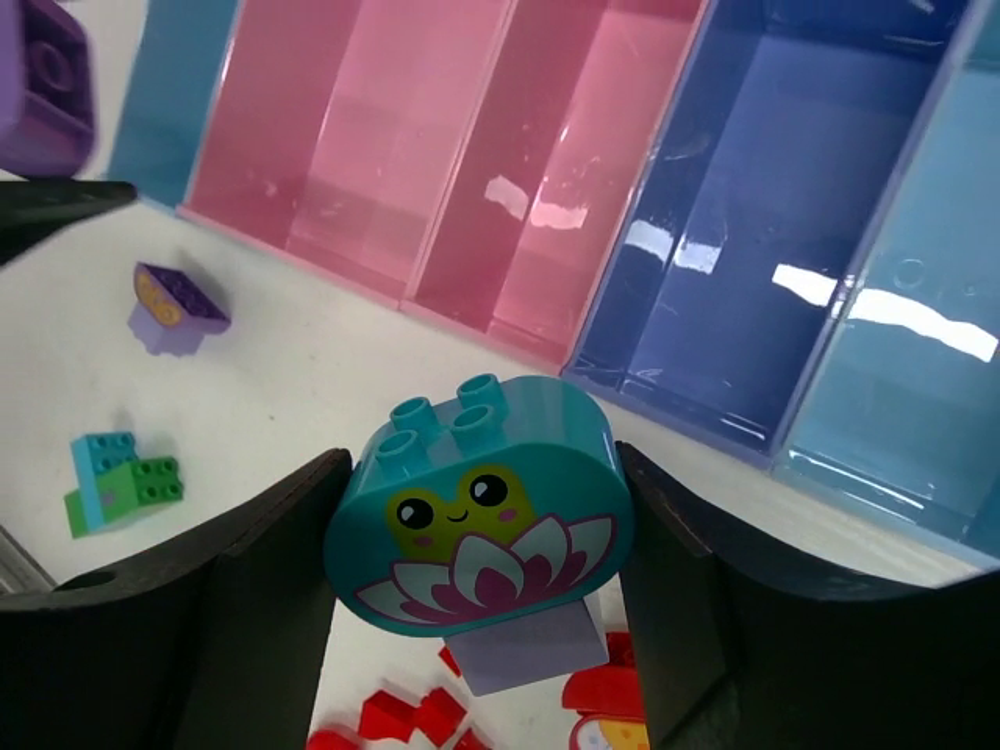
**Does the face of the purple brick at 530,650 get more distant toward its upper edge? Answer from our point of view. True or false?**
False.

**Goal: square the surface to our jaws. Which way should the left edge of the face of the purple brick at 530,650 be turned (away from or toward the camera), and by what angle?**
Turn it toward the camera by 2°.

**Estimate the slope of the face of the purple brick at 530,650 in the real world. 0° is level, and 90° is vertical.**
33°.

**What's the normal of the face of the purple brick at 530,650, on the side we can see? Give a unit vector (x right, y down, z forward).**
x=-0.05, y=0.39, z=-0.92

